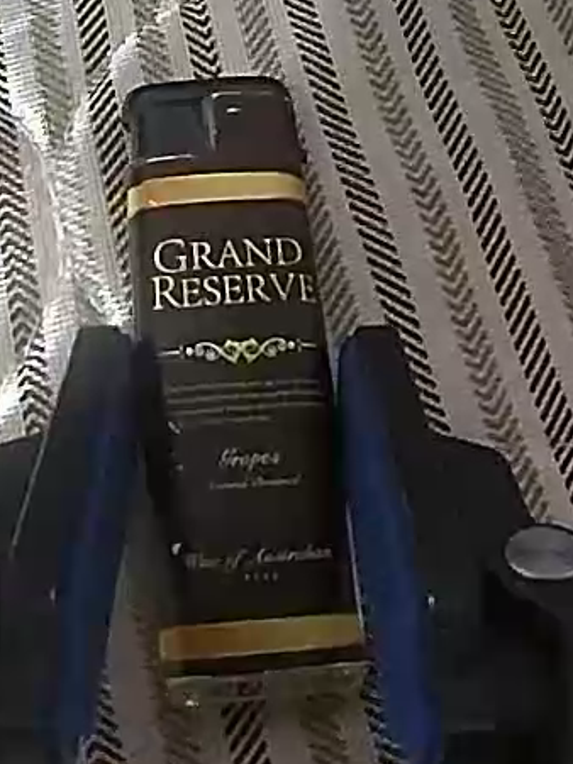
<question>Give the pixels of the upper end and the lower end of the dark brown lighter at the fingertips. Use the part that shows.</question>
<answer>(x=206, y=79) and (x=276, y=695)</answer>
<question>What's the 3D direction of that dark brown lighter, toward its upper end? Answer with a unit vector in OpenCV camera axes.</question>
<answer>[-0.13, -0.95, 0.28]</answer>
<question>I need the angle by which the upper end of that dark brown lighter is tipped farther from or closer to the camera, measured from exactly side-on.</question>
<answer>18° farther</answer>
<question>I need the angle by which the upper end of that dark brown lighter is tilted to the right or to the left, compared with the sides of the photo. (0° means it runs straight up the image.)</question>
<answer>7° left</answer>
